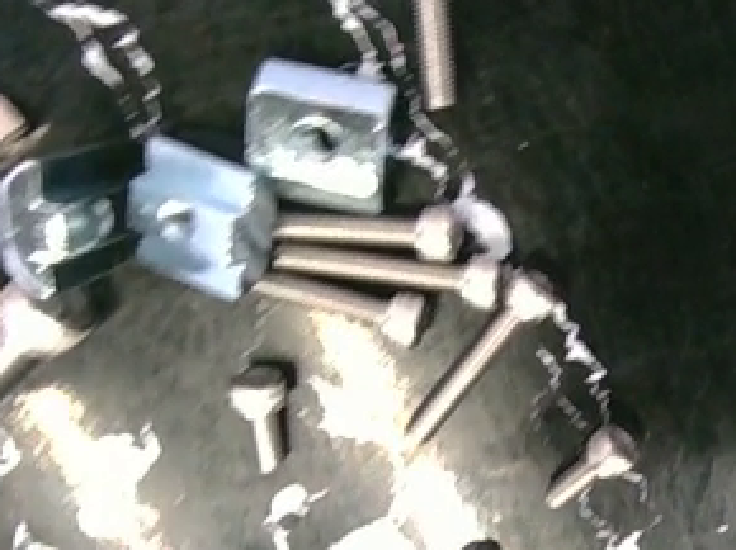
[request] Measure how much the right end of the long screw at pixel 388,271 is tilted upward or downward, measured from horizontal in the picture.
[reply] downward by 7°
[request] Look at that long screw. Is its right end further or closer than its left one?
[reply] closer
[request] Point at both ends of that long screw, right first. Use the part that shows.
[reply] 499,285 and 270,256
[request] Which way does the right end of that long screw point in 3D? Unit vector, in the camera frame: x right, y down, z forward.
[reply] x=0.95, y=0.10, z=-0.28
